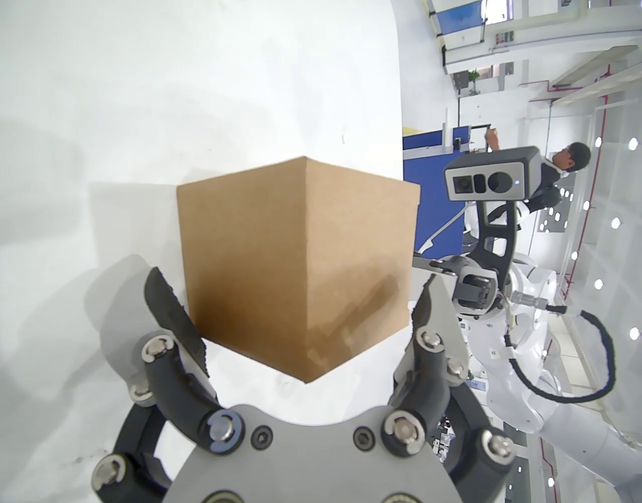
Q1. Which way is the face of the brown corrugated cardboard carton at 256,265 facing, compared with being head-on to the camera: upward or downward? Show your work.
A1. Normal (right, down, forward): x=-0.48, y=0.09, z=-0.87
Result: Downward

